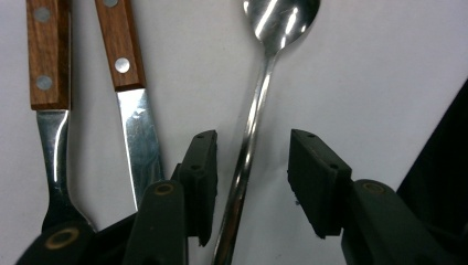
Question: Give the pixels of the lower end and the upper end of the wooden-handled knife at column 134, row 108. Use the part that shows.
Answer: column 154, row 203 and column 113, row 0

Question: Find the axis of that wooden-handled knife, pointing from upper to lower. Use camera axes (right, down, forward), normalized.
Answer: (0.15, 0.98, 0.14)

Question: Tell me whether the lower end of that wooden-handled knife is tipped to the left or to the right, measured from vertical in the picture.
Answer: Right.

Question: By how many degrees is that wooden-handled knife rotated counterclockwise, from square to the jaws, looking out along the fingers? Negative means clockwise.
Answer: 9

